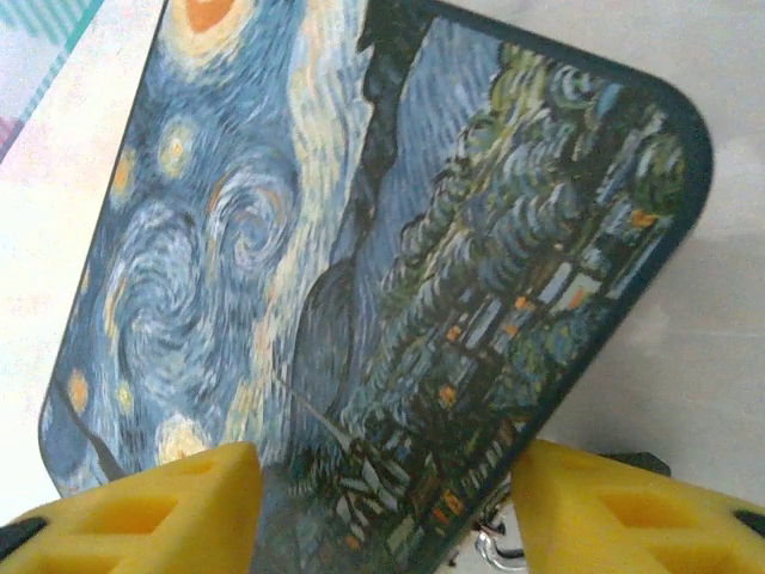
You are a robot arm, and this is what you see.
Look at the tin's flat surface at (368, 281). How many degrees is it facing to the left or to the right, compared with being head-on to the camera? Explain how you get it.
Normal (right, down, forward): (-0.52, 0.03, -0.85)
Result: left by 33°

